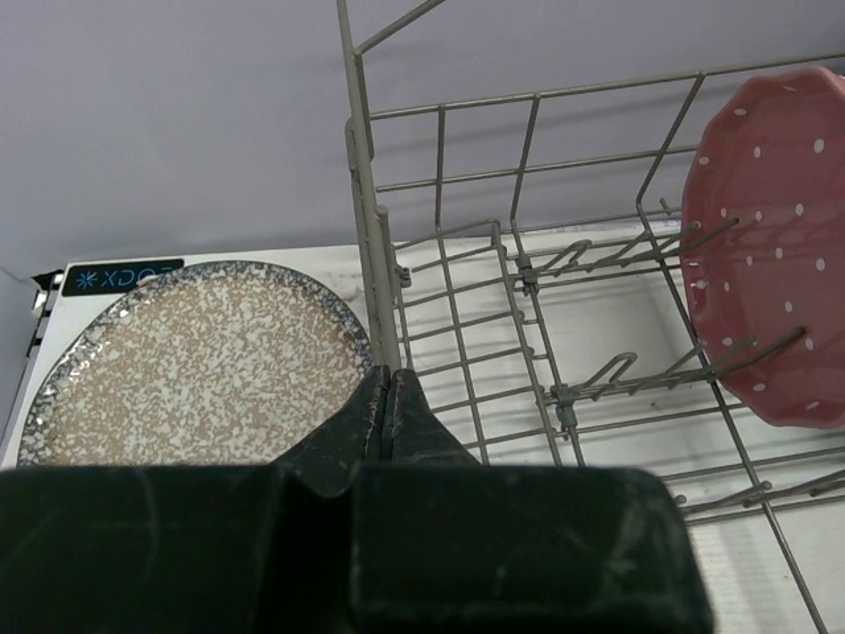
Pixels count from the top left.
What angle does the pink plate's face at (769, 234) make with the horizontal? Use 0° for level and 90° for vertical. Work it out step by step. Normal (right, down, forward): (-0.98, 0.10, -0.14)
Up: (-0.02, -0.47, -0.88)
Result: 84 degrees.
